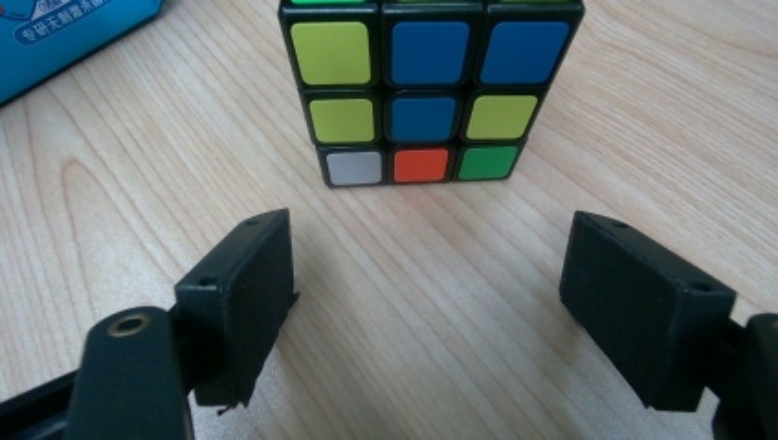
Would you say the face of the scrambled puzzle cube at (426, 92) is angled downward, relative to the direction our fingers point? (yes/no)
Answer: yes
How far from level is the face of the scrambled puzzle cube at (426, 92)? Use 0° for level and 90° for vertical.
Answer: 89°
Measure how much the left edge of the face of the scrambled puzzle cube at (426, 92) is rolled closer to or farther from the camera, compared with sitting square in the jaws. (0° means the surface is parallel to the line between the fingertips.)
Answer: 2° closer to the camera
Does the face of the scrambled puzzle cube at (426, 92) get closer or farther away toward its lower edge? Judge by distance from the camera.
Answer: farther away
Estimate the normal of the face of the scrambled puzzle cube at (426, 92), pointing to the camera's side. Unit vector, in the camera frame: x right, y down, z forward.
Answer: x=0.03, y=0.87, z=-0.50
